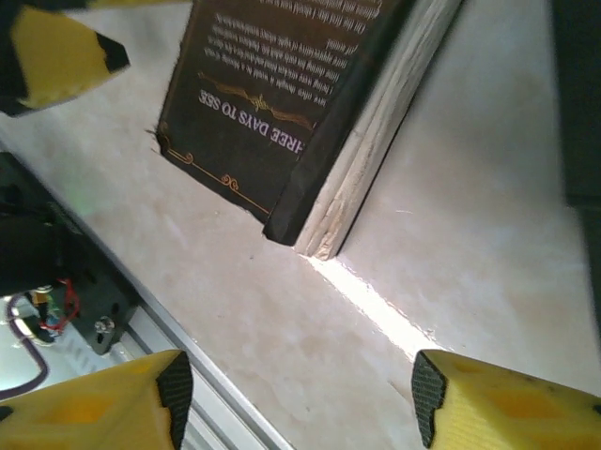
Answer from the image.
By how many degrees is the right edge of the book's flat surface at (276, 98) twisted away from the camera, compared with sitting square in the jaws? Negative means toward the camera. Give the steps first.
Normal (right, down, forward): x=-0.53, y=0.07, z=-0.85
Line between the fingertips: x=1.00, y=0.00, z=0.00
Result: -32
